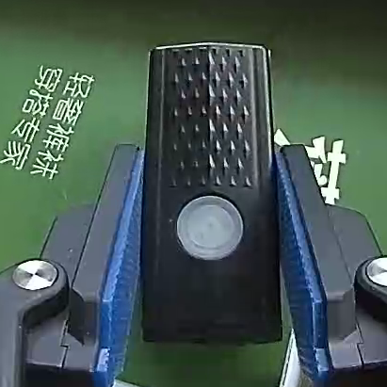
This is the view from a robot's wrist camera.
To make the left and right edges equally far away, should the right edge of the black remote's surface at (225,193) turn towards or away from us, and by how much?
0°

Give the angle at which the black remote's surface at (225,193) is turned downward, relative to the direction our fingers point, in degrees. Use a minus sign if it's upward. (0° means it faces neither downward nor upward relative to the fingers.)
-45

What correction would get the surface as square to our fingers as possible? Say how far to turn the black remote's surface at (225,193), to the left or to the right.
Turn it to the right by 4°

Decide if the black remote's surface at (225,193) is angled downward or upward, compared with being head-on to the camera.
Upward

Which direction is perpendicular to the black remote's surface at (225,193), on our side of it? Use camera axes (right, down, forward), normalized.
[-0.06, -0.23, -0.97]

